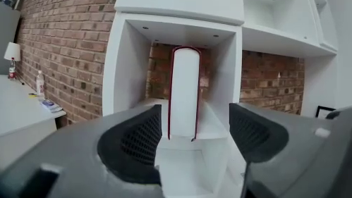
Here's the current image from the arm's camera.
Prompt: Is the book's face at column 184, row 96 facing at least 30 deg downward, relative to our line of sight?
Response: No.

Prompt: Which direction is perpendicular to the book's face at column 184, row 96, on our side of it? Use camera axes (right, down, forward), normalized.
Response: x=-0.15, y=0.28, z=-0.95

